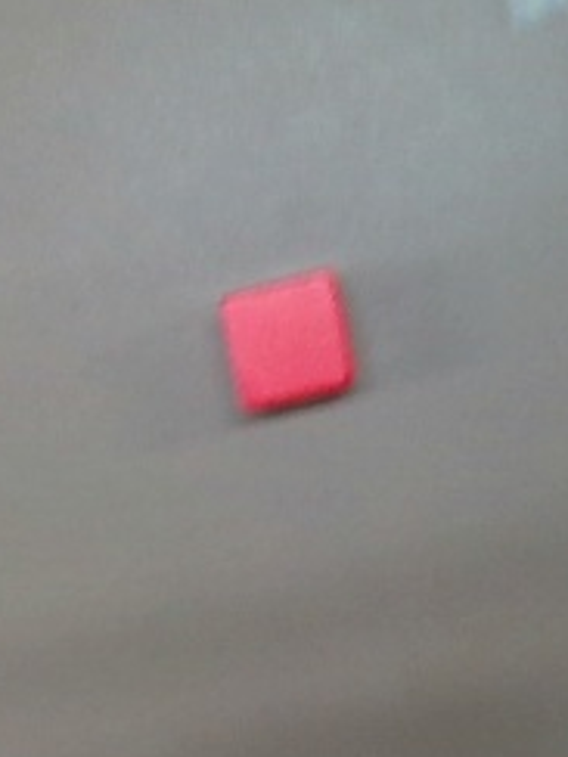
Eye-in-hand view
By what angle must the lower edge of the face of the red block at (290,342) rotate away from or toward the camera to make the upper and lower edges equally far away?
turn it 2 deg toward the camera
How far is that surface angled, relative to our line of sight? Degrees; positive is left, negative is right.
3
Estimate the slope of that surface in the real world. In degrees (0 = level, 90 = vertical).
2 deg
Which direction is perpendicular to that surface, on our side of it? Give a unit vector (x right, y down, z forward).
x=-0.06, y=0.07, z=-1.00
